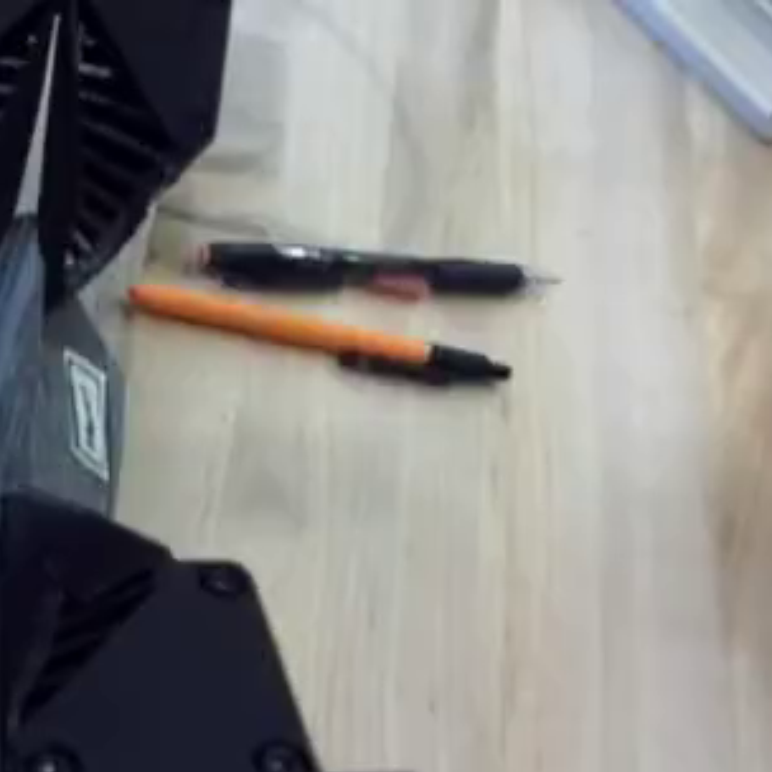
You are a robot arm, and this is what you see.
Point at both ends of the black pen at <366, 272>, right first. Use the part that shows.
<556, 282> and <198, 262>
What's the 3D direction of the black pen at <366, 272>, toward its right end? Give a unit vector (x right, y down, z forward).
x=0.87, y=0.05, z=0.49
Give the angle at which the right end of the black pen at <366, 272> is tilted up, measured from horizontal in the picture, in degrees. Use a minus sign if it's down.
-3
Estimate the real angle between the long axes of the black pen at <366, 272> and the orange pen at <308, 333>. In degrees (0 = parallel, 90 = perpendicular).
13°
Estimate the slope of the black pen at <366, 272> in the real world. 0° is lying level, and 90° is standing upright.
0°
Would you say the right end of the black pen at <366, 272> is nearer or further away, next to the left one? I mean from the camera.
Further away
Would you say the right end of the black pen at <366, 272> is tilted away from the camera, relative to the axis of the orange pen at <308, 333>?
Yes
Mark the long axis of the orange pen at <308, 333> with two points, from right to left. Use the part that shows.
<506, 381> and <131, 289>
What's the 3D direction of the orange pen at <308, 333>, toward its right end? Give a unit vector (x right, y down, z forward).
x=0.89, y=0.25, z=0.38
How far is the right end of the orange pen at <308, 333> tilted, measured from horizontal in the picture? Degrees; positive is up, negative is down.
-14
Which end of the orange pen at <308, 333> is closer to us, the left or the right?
The left end
